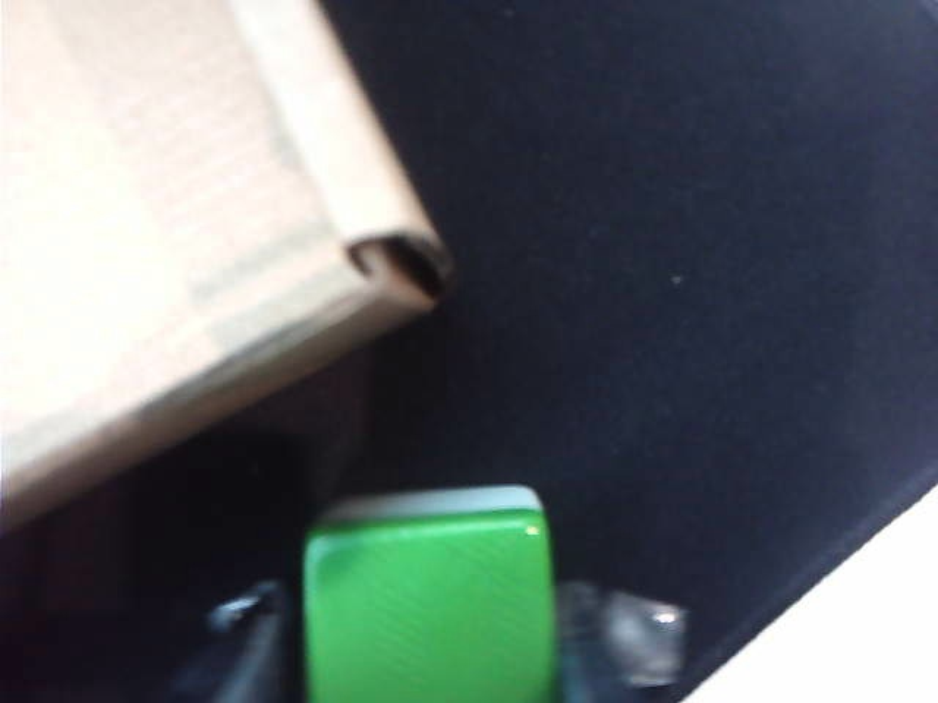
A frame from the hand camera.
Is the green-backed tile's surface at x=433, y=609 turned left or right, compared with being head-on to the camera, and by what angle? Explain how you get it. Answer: Normal (right, down, forward): x=-0.05, y=-0.09, z=-0.99
Result: left by 6 deg
